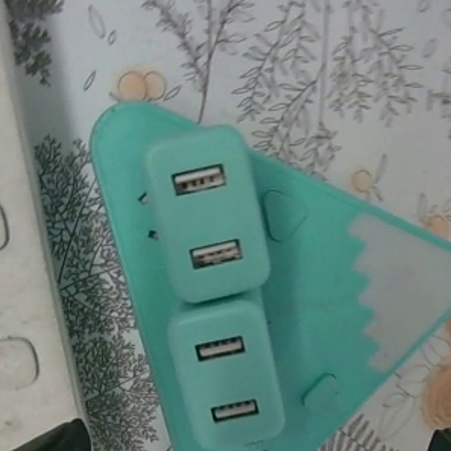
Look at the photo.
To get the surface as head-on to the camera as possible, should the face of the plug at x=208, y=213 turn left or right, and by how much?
Turn it left by 4 degrees
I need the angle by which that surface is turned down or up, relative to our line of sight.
Down by 5 degrees
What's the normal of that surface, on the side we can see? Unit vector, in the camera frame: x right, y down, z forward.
x=0.10, y=0.11, z=-0.99
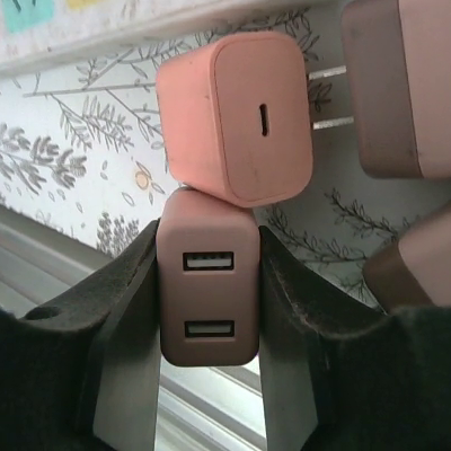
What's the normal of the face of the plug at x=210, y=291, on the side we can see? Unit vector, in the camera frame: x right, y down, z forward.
x=0.04, y=0.24, z=-0.97
